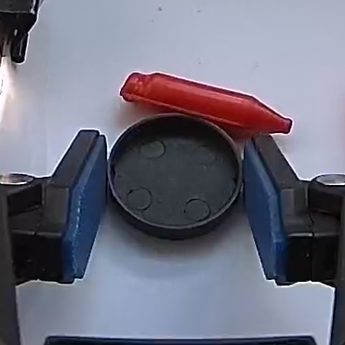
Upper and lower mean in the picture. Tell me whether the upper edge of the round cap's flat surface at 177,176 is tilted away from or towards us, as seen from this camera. Away
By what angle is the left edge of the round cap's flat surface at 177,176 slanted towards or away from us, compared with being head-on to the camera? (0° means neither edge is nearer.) Towards by 2°
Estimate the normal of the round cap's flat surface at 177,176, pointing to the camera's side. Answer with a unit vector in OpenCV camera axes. [0.03, -0.49, -0.87]
